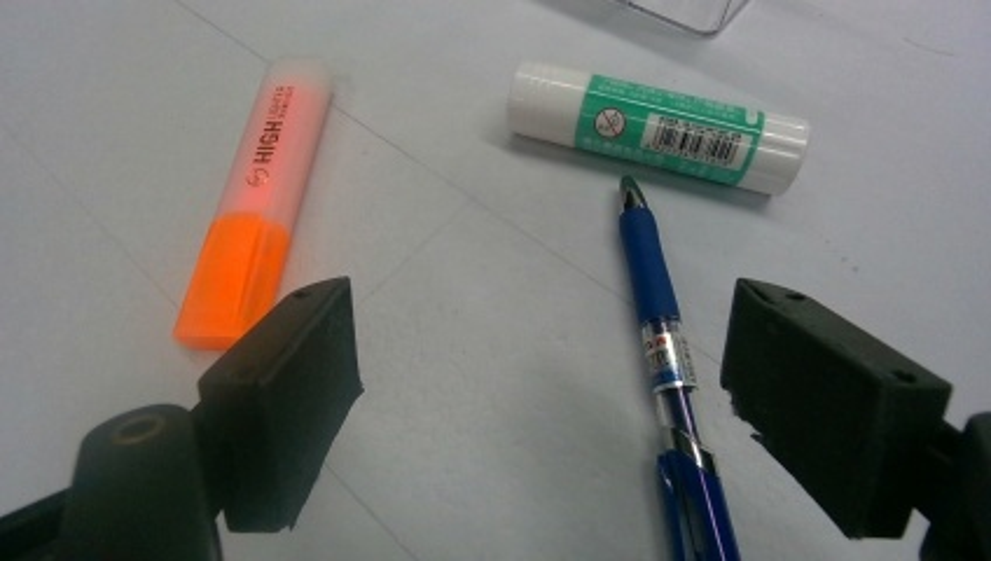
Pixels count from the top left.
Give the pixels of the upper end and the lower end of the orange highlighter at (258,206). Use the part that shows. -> (307,59) and (210,353)
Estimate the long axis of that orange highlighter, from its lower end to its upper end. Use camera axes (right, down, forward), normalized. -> [0.05, -0.88, 0.47]
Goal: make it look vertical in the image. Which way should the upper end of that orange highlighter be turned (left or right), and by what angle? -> Turn it left by 18 degrees.
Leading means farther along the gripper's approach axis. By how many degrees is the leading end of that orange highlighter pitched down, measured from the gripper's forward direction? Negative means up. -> -45
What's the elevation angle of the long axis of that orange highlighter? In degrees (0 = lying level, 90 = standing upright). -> 0 degrees.
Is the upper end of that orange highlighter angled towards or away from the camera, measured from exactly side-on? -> Away from the camera.
